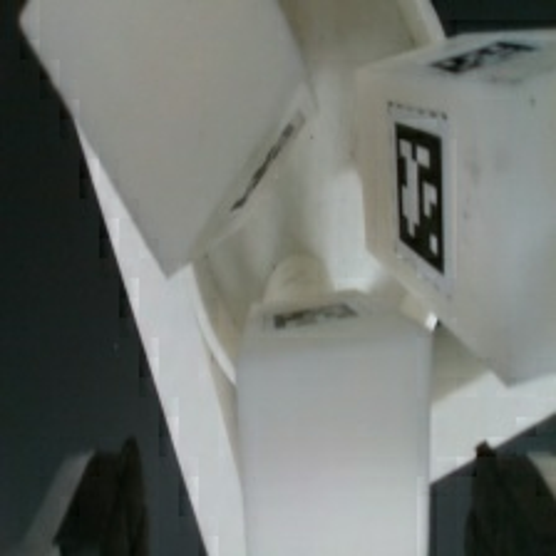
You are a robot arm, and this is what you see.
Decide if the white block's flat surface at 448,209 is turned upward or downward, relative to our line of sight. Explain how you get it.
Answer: Normal (right, down, forward): (-0.95, 0.28, -0.14)
Result: down
